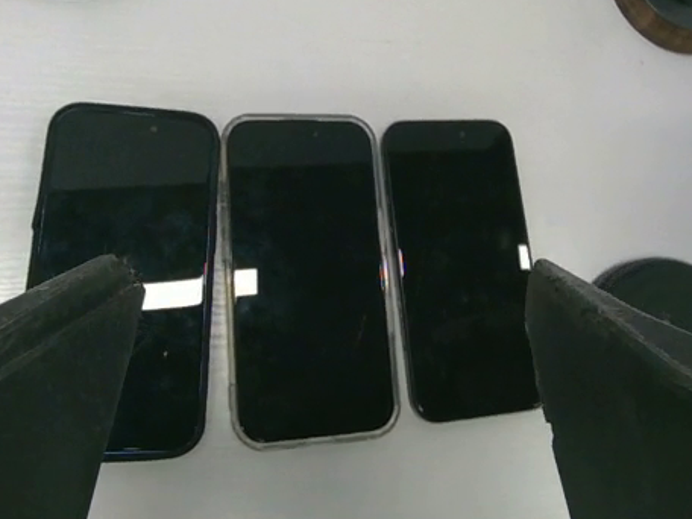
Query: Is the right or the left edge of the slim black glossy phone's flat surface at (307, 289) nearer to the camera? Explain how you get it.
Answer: Normal (right, down, forward): x=0.24, y=-0.16, z=-0.96
Result: left
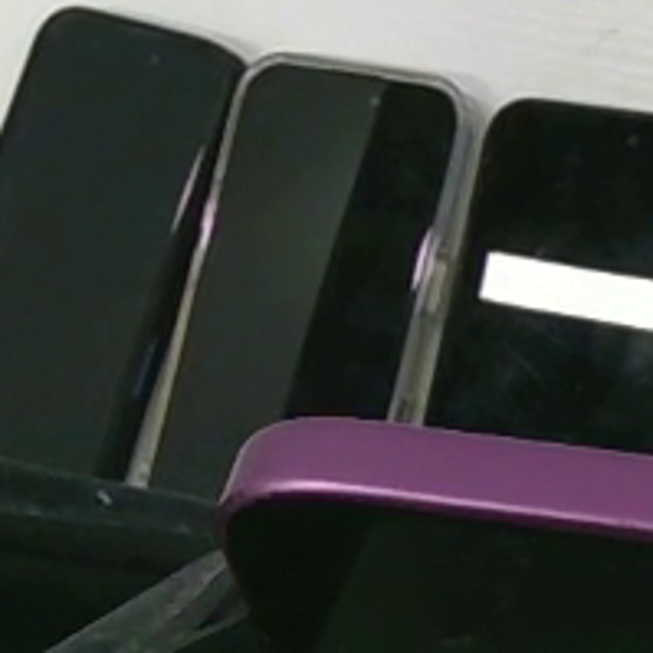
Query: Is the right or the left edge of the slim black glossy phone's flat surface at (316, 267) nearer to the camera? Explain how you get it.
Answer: Normal (right, down, forward): x=-0.48, y=-0.16, z=-0.86
Result: right
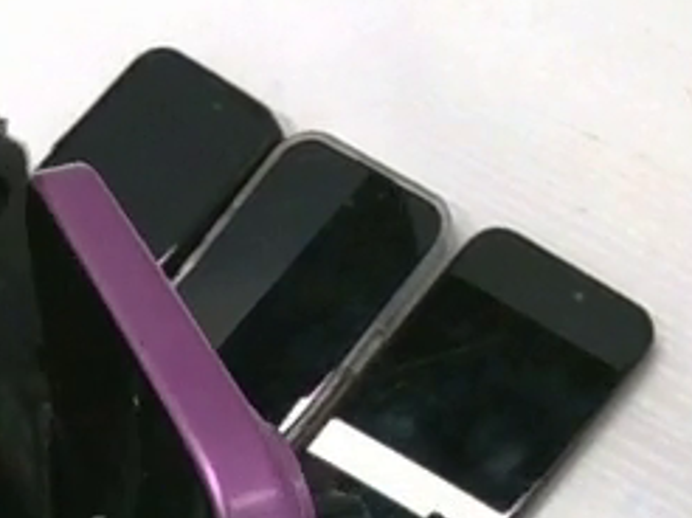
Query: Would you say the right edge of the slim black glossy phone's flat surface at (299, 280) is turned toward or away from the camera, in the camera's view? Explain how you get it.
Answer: Normal (right, down, forward): x=-0.25, y=-0.45, z=-0.86
Result: toward
